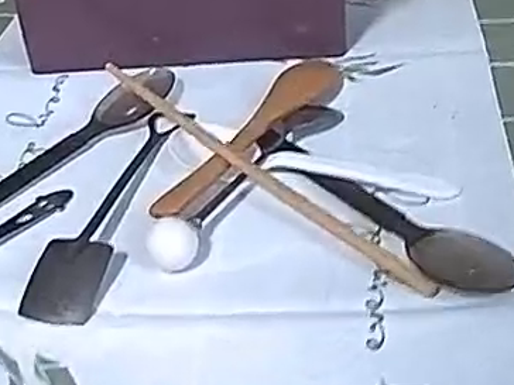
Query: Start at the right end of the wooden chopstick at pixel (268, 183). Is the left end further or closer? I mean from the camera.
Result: Further
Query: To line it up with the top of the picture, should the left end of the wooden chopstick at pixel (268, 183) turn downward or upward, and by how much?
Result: Turn it downward by 34 deg
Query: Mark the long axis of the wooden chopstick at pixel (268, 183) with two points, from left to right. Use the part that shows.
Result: (104, 66) and (436, 294)
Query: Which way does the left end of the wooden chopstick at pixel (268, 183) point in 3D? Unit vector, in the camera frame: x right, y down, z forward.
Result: [-0.69, -0.48, 0.54]
